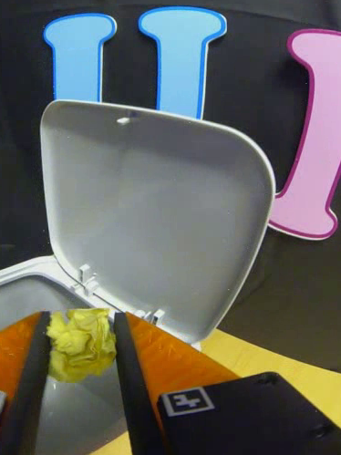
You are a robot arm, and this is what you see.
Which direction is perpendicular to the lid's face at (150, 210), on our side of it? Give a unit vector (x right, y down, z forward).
x=-0.55, y=0.37, z=-0.75
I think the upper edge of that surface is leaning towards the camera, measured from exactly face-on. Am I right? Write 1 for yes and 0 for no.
1
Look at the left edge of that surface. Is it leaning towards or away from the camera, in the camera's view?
away
